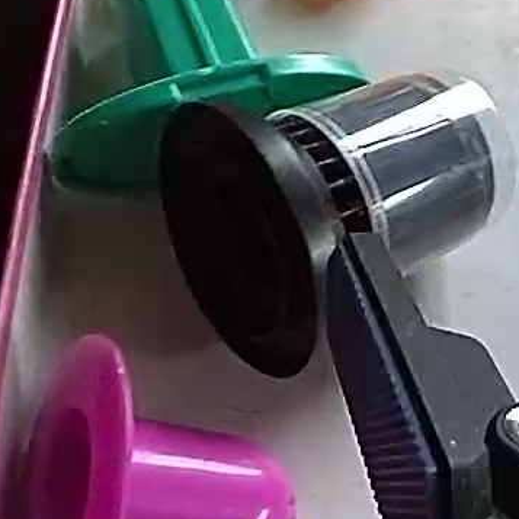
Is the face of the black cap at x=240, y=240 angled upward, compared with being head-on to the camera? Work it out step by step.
Normal (right, down, forward): x=-0.76, y=0.34, z=-0.55
Result: No.
